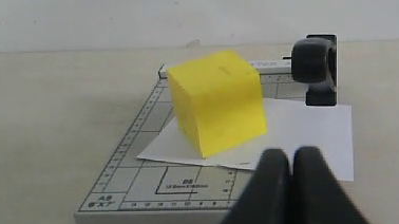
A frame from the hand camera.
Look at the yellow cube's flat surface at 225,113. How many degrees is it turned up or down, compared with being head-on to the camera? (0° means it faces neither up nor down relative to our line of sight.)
Down by 28°.

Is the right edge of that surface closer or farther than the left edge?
Farther.

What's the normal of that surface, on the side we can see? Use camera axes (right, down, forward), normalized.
(0.37, 0.43, -0.83)

